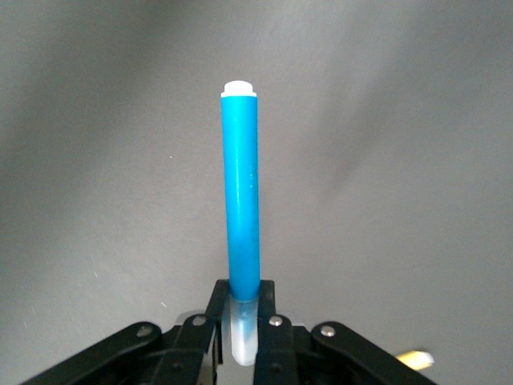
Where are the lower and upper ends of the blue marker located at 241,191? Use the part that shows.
244,301 and 237,81
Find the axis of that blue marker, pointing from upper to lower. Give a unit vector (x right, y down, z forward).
(0.02, 0.98, 0.22)
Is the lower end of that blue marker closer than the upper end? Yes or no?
No
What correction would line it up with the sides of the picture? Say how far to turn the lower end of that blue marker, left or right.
Turn it 2° left
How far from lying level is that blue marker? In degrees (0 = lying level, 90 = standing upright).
3°
